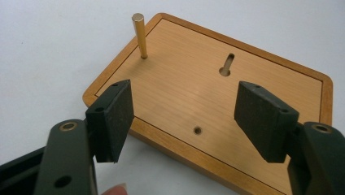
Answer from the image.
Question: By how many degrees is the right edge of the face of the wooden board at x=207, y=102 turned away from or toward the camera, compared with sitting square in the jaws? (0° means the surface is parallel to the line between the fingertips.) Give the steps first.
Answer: Normal (right, down, forward): x=0.05, y=-0.48, z=-0.87
Line between the fingertips: x=1.00, y=0.00, z=0.00
Result: 3 degrees away.

